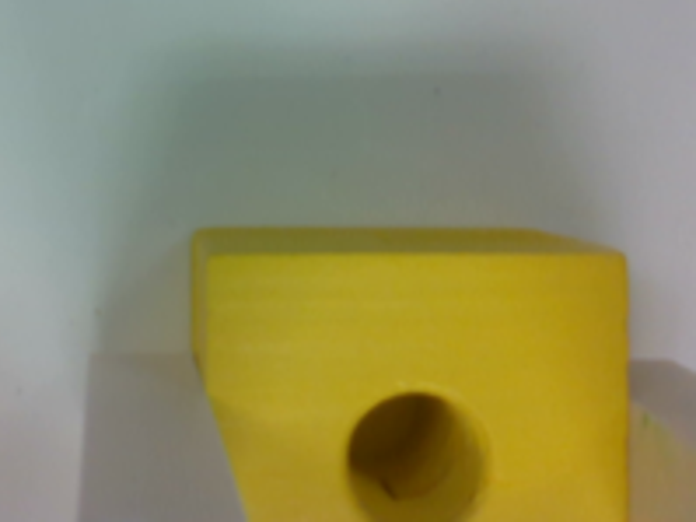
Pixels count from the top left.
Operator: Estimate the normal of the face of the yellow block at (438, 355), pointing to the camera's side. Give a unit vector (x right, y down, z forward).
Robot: x=0.19, y=0.16, z=-0.97
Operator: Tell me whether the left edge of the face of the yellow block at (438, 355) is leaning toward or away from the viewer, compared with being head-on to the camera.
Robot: toward
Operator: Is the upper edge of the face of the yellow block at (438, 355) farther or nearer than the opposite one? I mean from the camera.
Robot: nearer
